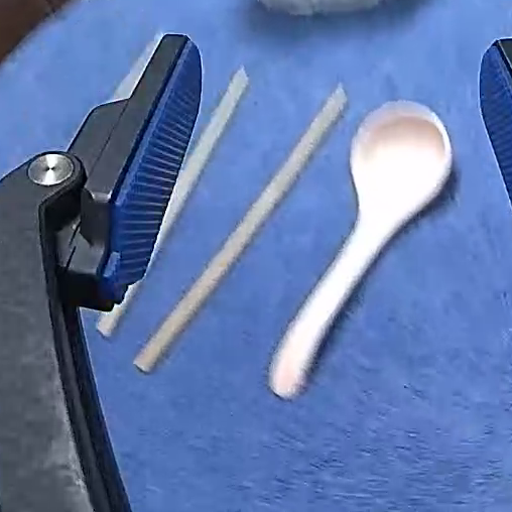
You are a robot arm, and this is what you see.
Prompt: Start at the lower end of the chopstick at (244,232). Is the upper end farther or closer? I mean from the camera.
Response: Farther

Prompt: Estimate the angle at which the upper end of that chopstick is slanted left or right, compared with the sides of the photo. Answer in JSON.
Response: {"direction": "right", "degrees": 37}

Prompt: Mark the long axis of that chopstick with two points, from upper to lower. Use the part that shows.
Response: (345,89) and (138,368)

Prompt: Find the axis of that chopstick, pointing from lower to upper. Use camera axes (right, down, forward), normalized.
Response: x=0.56, y=-0.82, z=0.14

